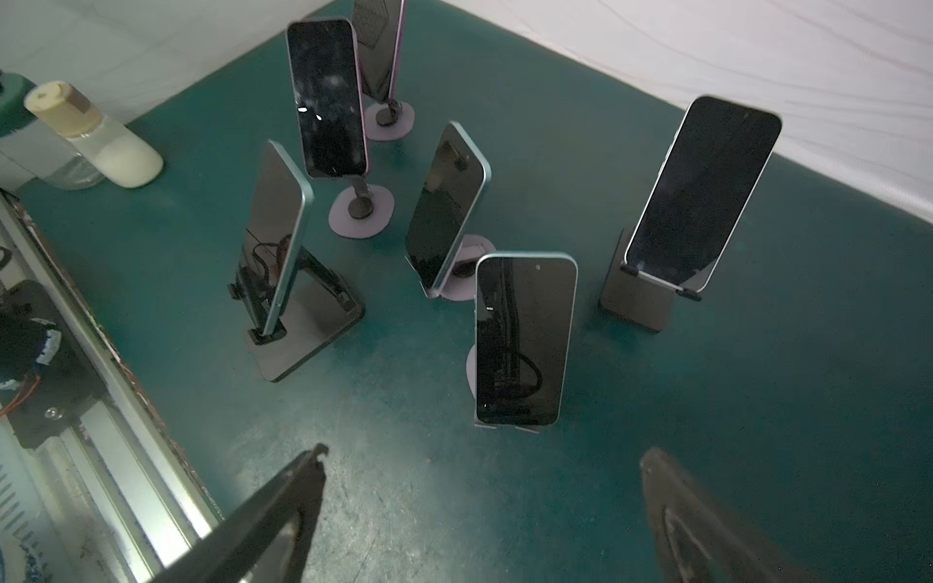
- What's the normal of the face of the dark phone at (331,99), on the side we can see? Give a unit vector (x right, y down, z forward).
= x=-0.08, y=0.24, z=-0.97
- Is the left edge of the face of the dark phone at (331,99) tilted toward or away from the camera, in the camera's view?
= away
